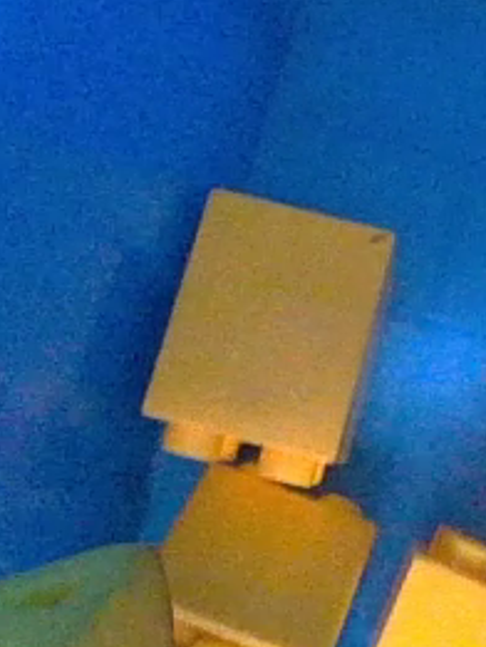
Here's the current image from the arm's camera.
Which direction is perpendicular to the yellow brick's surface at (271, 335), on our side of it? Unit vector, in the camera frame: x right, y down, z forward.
[-0.15, -0.15, -0.98]
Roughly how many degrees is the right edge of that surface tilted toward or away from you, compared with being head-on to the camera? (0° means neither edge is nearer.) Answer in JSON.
{"direction": "toward", "degrees": 7}
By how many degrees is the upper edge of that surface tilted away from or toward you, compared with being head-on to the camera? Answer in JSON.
{"direction": "away", "degrees": 8}
